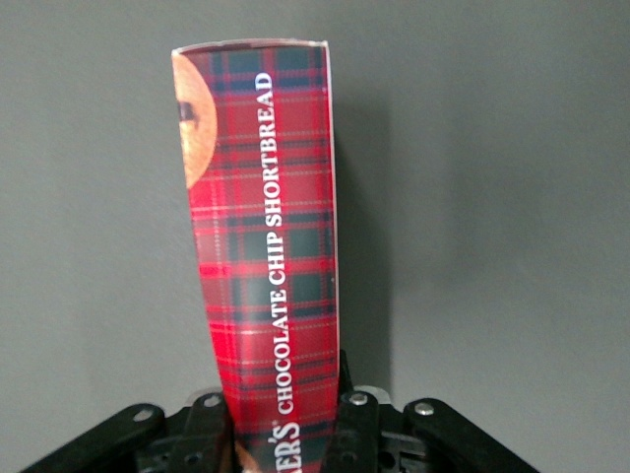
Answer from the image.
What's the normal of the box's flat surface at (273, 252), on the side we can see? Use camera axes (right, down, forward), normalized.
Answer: x=0.09, y=0.15, z=-0.98
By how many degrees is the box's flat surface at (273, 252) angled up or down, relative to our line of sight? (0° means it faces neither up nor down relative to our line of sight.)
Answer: down by 11 deg
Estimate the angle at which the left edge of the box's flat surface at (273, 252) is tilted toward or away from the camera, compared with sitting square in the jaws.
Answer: toward the camera by 6 deg
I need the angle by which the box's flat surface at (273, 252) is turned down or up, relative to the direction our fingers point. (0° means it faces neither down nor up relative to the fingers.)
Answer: 0 deg
